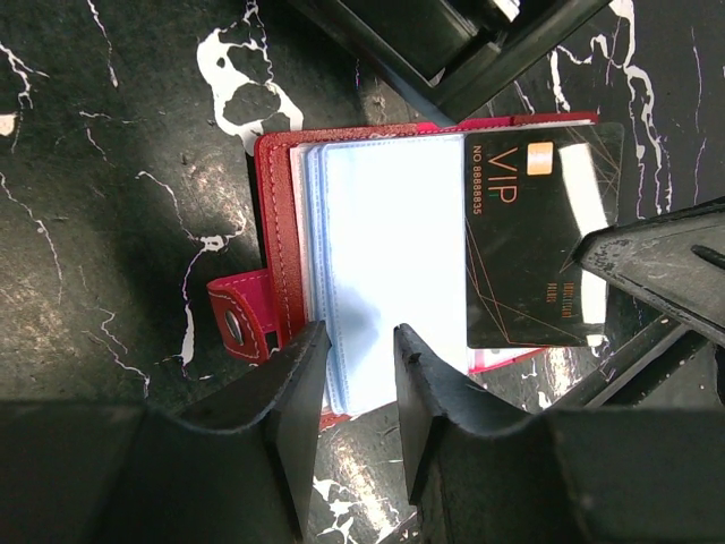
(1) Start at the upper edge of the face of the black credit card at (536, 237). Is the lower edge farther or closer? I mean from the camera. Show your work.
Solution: Normal (right, down, forward): (-0.08, 0.27, -0.96)
Result: farther
